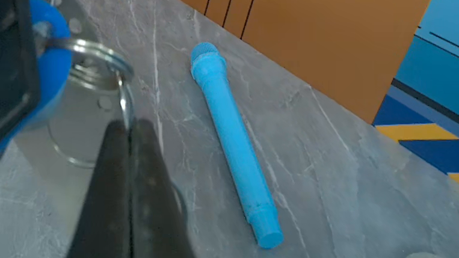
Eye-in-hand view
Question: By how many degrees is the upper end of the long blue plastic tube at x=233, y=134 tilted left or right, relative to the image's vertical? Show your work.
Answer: Ends: upper x=200, y=43; lower x=274, y=247
Result: left by 20 degrees

